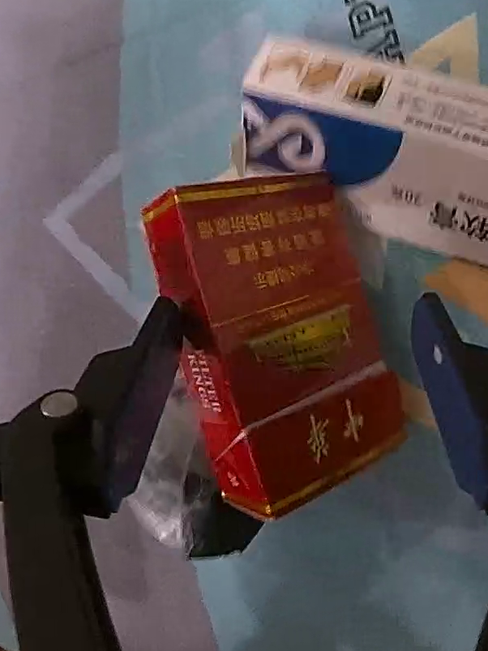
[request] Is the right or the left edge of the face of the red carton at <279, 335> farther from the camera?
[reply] Right
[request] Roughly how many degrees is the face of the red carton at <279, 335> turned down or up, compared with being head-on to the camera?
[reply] 4 deg up
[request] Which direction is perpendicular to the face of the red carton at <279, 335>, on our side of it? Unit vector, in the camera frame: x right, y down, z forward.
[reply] (0.46, -0.07, -0.88)
